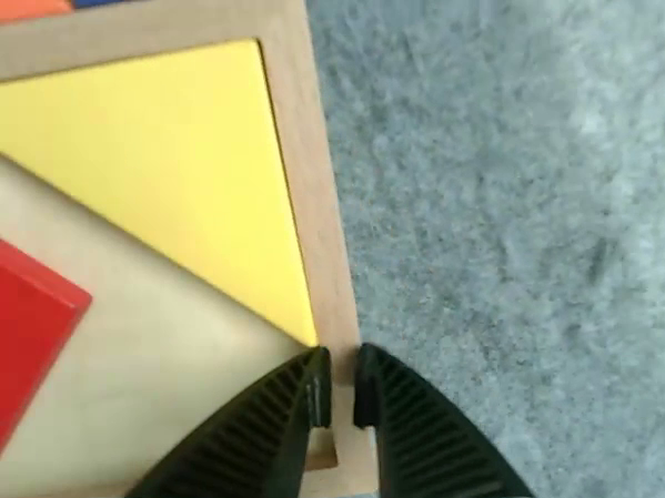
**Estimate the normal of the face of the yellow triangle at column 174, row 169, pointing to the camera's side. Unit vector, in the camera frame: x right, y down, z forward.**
[0.01, 0.27, -0.96]

